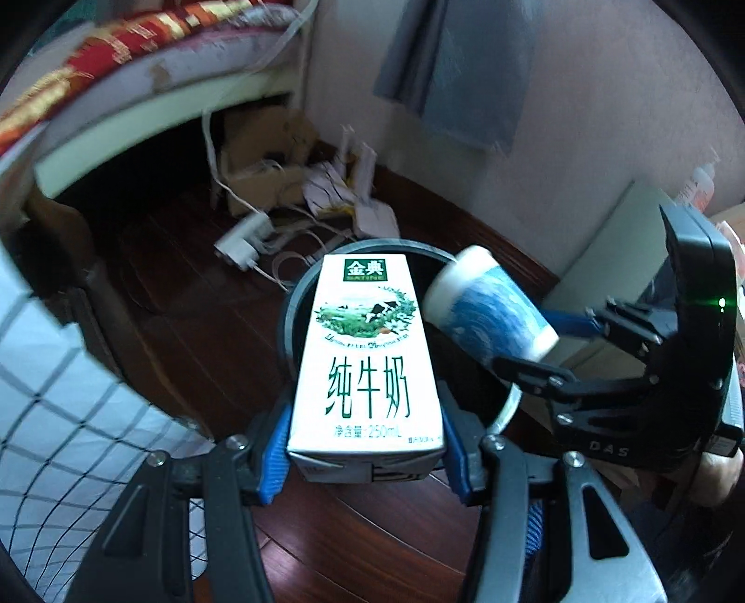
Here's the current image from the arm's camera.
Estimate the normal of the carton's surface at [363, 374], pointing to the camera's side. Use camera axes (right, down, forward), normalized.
[0.02, -0.79, -0.61]
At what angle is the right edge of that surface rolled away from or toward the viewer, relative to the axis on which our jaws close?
1 degree toward the viewer
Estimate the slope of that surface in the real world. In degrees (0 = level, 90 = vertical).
19 degrees
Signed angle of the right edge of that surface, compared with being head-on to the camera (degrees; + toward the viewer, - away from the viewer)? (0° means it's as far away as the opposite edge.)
0
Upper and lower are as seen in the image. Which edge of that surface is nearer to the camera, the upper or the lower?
the lower edge
